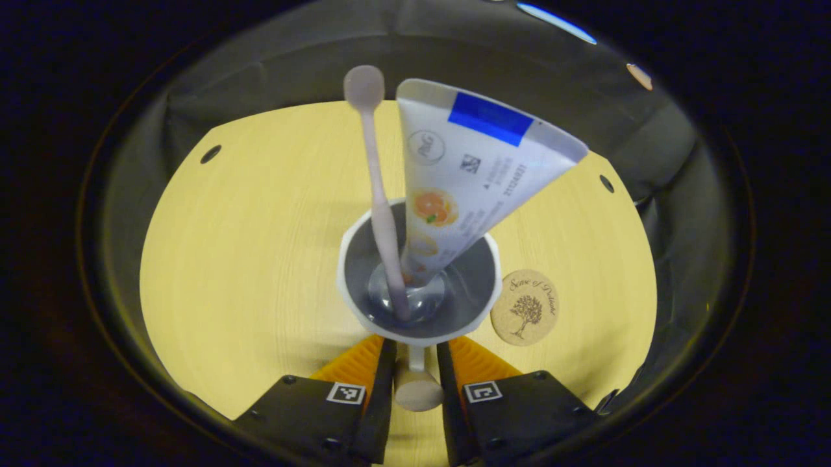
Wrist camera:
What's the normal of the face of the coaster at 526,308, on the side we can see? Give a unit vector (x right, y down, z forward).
(0.09, -0.37, -0.93)
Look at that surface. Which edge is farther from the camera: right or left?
right
